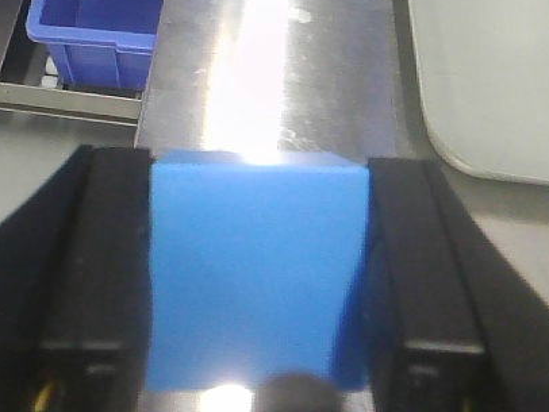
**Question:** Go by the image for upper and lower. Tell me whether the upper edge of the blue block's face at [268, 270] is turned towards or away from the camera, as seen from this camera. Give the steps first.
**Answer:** Normal (right, down, forward): x=0.11, y=0.31, z=-0.95
Result: Towards

